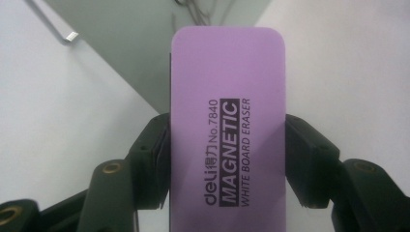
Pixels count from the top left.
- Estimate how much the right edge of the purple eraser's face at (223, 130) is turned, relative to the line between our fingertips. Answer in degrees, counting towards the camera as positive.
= -2
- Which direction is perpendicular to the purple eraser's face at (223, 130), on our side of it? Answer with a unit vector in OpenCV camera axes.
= x=0.03, y=-0.08, z=-1.00
